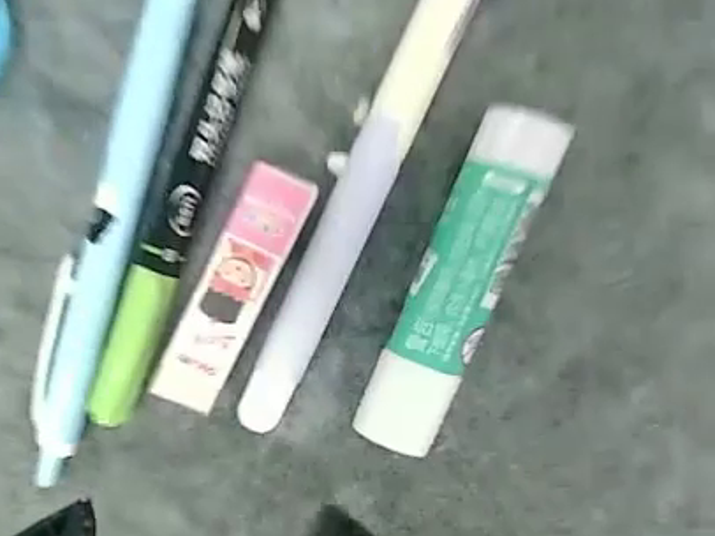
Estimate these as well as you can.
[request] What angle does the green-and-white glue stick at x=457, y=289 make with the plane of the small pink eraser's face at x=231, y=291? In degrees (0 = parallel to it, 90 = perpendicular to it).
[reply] 0°.
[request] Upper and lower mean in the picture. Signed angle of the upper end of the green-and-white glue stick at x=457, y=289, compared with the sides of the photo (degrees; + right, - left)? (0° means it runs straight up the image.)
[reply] 23
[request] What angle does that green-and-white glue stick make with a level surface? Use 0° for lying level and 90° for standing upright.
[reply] 0°.
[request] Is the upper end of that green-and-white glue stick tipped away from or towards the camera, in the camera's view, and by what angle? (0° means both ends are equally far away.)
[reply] 2° away from the camera.
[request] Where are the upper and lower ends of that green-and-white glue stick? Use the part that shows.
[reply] x=533, y=110 and x=389, y=449
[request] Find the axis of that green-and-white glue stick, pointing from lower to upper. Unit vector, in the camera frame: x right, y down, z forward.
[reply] (0.35, -0.94, 0.02)
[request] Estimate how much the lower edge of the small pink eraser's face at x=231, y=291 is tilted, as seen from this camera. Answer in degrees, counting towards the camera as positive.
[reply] -5
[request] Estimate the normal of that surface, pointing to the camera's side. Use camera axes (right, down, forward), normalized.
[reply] (0.24, 0.06, -0.97)
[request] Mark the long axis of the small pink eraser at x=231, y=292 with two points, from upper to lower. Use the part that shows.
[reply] x=286, y=171 and x=178, y=406
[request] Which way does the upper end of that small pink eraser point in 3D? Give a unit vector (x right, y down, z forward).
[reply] (0.42, -0.90, 0.04)
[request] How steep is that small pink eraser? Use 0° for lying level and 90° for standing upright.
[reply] 0°.
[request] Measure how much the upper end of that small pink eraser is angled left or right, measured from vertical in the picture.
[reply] 25° right.
